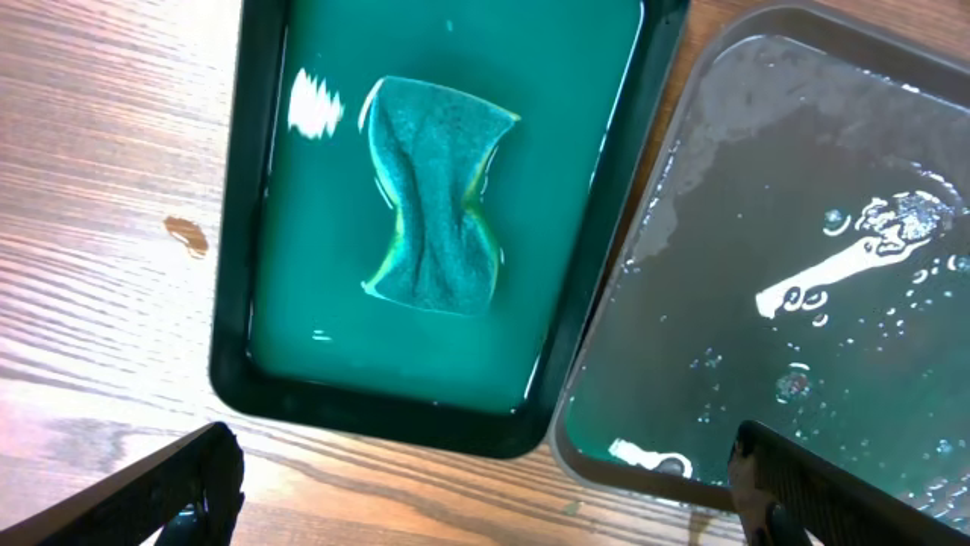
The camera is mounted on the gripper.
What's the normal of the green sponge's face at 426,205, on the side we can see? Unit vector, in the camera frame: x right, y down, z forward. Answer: [0.02, 0.30, -0.95]
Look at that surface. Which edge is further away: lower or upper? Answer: lower
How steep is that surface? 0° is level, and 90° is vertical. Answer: 2 degrees
